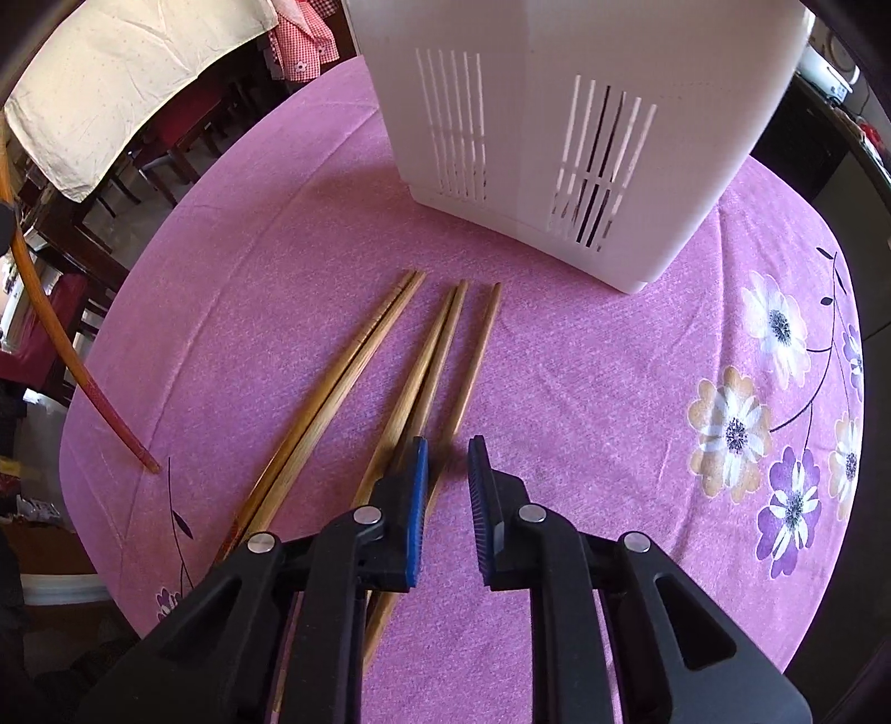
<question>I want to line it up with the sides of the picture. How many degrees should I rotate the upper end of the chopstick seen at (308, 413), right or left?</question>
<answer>Turn it 33° left.</answer>
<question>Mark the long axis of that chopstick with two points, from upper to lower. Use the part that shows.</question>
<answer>(413, 269) and (218, 564)</answer>
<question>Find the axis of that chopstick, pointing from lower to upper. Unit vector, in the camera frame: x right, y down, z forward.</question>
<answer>x=0.55, y=-0.81, z=0.22</answer>
